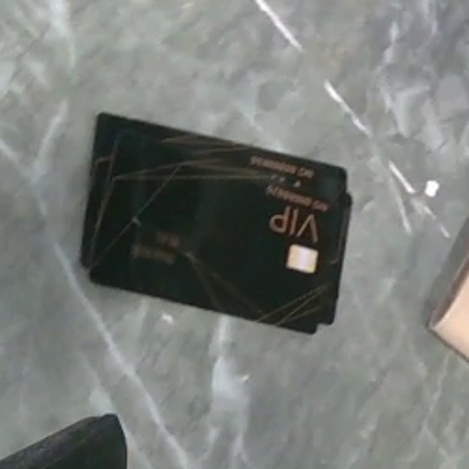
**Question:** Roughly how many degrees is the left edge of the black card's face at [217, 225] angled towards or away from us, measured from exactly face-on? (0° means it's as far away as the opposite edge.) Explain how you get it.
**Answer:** Normal (right, down, forward): [0.34, -0.16, -0.92]
Result: towards us by 19 degrees

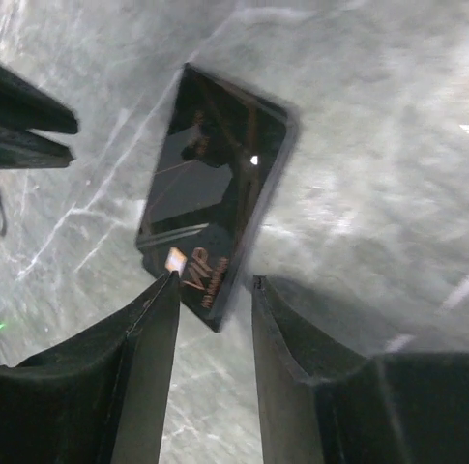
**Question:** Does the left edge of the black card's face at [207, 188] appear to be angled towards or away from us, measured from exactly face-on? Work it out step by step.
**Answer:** Normal (right, down, forward): [-0.65, 0.18, -0.74]
Result: away from us

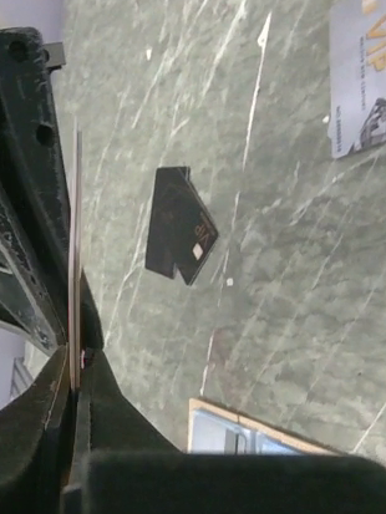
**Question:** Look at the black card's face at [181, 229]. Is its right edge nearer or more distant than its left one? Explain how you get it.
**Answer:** Normal (right, down, forward): [-0.84, -0.06, -0.54]
Result: nearer

